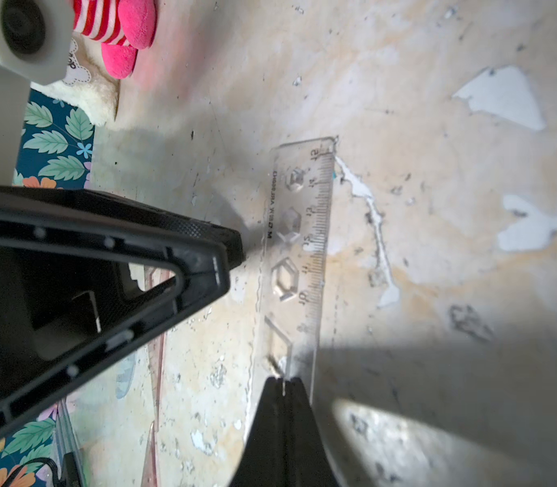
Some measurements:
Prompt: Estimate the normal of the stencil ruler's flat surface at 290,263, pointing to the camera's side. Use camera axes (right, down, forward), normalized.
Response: x=-0.72, y=-0.07, z=-0.69

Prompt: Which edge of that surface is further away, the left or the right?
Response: the left edge

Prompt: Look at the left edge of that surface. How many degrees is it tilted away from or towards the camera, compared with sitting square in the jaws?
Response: away from the camera by 45 deg

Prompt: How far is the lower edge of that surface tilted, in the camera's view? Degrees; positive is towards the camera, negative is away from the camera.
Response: 2

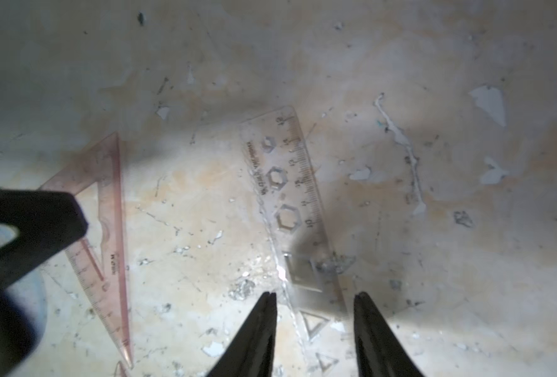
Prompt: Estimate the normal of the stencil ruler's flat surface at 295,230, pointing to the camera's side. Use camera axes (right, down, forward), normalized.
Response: x=-0.28, y=0.12, z=-0.95

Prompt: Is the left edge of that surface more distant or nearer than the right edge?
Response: more distant

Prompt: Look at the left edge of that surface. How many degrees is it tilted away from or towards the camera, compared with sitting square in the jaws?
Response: away from the camera by 7 deg

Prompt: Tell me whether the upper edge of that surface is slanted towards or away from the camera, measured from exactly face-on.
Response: towards the camera

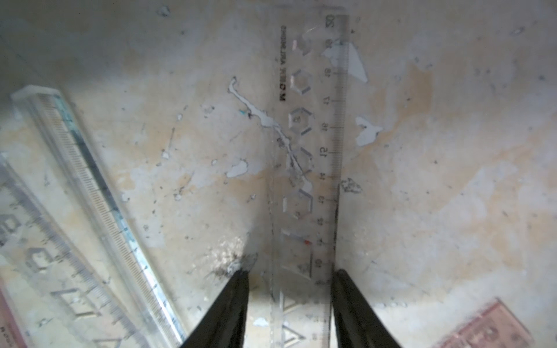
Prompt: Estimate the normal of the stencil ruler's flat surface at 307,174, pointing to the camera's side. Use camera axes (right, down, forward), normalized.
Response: x=-0.06, y=0.20, z=-0.98

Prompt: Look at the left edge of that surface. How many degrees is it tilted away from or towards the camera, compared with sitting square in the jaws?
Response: away from the camera by 1 deg

